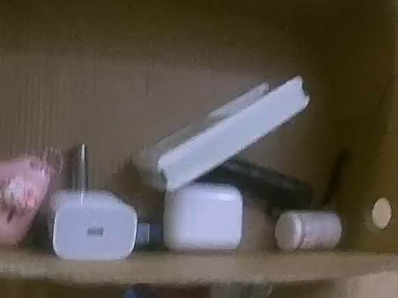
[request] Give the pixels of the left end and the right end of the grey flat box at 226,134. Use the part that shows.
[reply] 144,182 and 305,84
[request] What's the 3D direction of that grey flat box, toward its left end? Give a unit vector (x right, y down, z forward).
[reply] [-0.78, 0.45, -0.44]
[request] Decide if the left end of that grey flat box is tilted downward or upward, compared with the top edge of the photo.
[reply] down
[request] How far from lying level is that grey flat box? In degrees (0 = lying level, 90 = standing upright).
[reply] 10°
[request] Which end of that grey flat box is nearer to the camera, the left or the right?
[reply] left
